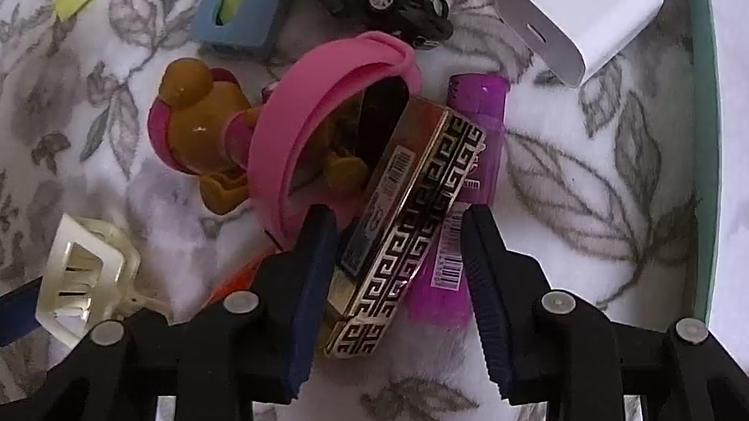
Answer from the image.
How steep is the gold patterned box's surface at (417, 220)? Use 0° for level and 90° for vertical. 53 deg.
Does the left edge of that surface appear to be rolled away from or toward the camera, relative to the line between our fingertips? Toward.
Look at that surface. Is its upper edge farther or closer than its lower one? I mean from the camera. Closer.
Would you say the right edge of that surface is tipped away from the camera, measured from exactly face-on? Yes.
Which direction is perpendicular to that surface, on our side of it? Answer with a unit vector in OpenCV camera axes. (0.48, 0.39, -0.79)
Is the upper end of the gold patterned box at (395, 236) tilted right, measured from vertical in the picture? Yes.
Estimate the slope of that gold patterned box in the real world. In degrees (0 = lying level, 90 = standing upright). 10 deg.
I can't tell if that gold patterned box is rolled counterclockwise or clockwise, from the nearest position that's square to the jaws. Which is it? Clockwise.
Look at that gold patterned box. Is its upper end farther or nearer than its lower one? Nearer.
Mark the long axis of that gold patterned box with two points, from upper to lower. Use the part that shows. (453, 109) and (335, 361)
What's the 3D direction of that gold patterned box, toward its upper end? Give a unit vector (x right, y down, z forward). (0.41, -0.90, -0.17)
